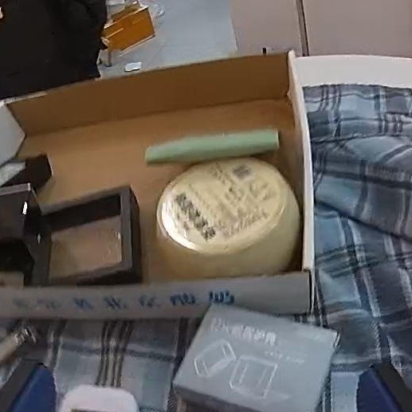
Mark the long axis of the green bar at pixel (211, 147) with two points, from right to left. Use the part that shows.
(280, 140) and (144, 155)
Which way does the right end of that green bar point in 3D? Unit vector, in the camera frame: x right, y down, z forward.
(0.99, -0.10, -0.11)
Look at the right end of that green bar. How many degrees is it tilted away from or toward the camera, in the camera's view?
Toward by 5 degrees.
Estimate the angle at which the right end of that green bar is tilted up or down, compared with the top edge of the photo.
Up by 6 degrees.
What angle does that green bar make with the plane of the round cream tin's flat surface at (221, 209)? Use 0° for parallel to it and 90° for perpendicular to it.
4 degrees.
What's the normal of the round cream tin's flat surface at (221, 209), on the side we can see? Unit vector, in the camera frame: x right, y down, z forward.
(-0.23, -0.67, -0.71)
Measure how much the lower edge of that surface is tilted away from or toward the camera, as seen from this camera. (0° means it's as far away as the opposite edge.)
Toward by 43 degrees.
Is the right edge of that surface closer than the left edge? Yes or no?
Yes.
